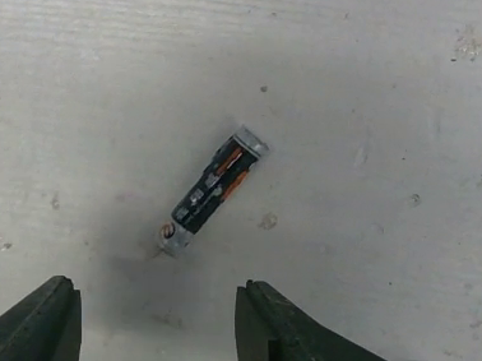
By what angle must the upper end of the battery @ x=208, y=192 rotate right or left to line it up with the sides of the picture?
turn it 39° left

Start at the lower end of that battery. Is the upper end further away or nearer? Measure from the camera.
nearer

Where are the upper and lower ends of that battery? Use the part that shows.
x=255, y=134 and x=162, y=249

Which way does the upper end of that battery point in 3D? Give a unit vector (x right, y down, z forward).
(0.62, -0.76, -0.17)

